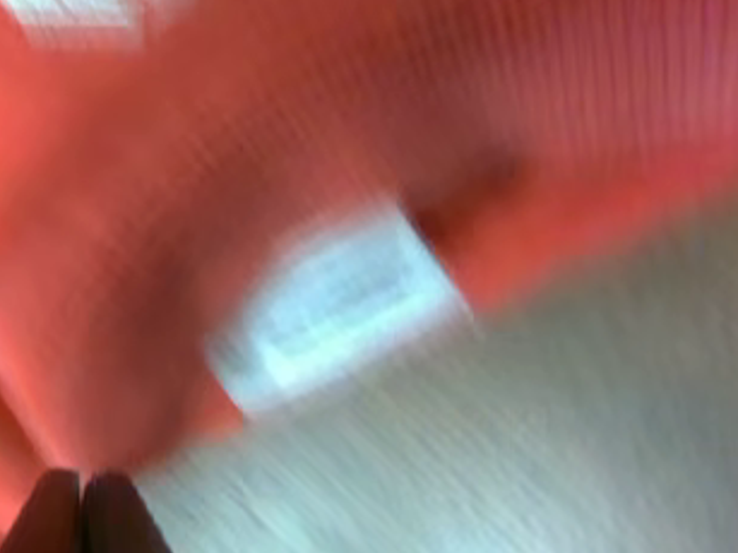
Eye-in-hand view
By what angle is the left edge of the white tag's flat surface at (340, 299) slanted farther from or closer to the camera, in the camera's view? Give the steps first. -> Normal (right, down, forward): (0.07, 0.53, -0.85)
Result: 3 degrees closer to the camera
